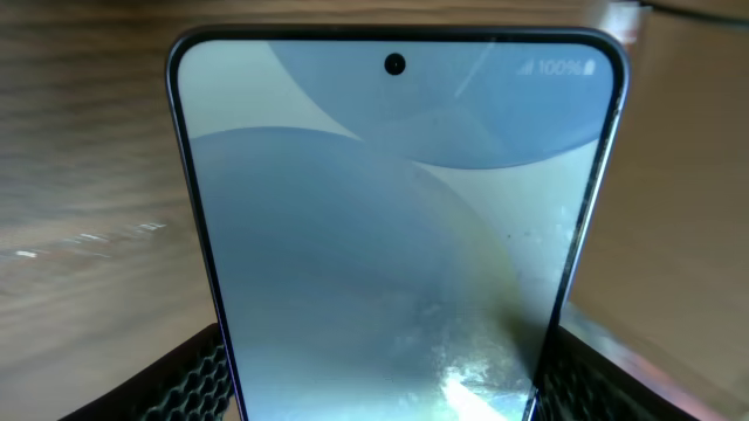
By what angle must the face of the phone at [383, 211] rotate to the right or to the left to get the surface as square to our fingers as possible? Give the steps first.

Normal (right, down, forward): x=-0.01, y=0.41, z=-0.91
Fingers: x=0.01, y=-0.44, z=0.90
Result: 0°

